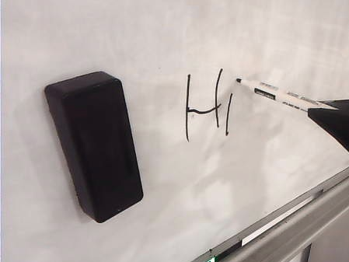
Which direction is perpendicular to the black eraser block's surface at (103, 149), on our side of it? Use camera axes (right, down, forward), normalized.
x=0.61, y=0.33, z=-0.72

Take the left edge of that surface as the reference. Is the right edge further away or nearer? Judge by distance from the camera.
further away

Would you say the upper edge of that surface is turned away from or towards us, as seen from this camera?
towards

